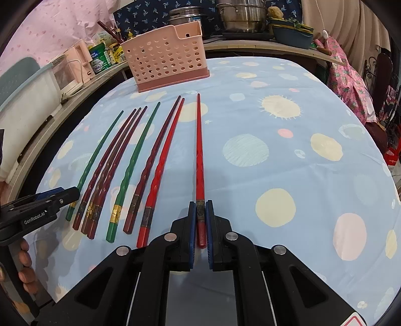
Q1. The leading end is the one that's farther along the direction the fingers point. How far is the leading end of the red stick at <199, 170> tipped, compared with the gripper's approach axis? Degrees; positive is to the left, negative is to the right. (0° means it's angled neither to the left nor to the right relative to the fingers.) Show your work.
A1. Ends: upper <198, 93>; lower <201, 248>
Axis, lower to upper (right, down, forward): (-0.02, -0.75, 0.66)
Fingers: (0.00, -0.22, 0.98)
Result: 2

